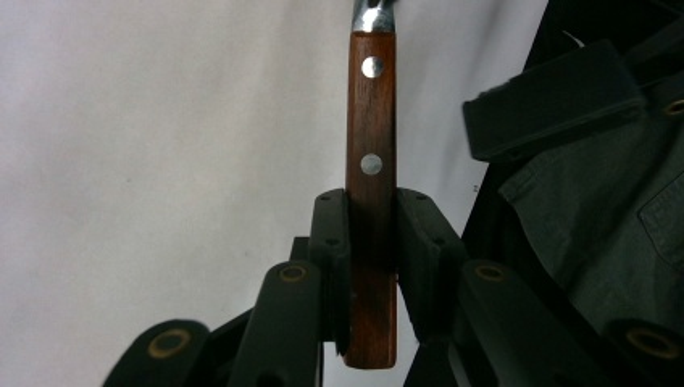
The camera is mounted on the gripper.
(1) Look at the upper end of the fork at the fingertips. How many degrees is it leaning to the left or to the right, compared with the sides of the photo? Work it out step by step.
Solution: Ends: upper (368,0); lower (375,368)
Result: 1° left
